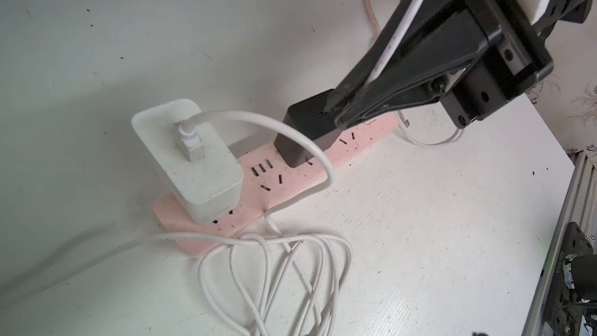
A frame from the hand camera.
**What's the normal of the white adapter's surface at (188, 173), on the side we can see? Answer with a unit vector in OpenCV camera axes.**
[0.23, -0.34, -0.91]

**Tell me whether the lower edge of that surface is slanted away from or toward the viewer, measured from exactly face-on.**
toward

